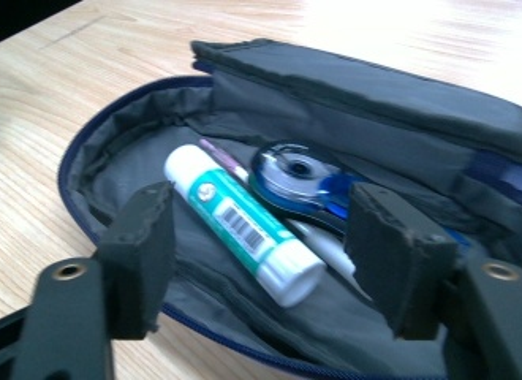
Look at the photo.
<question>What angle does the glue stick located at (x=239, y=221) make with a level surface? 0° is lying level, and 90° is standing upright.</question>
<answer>1°</answer>
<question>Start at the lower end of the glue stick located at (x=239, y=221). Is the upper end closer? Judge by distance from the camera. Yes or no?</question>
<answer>no</answer>
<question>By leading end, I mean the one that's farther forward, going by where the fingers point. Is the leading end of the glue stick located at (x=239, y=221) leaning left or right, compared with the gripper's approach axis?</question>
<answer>left</answer>
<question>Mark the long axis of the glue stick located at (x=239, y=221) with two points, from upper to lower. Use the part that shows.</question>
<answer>(x=172, y=152) and (x=309, y=291)</answer>
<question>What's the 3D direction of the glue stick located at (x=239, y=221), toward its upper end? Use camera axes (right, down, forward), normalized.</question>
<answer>(-0.64, -0.57, 0.51)</answer>
